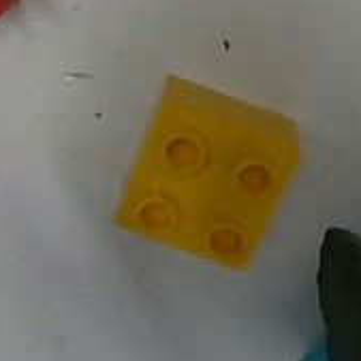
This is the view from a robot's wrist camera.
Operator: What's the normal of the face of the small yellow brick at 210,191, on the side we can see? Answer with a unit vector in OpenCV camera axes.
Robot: (0.00, 0.40, -0.91)
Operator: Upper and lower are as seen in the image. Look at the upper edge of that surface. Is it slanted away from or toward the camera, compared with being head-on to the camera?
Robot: toward
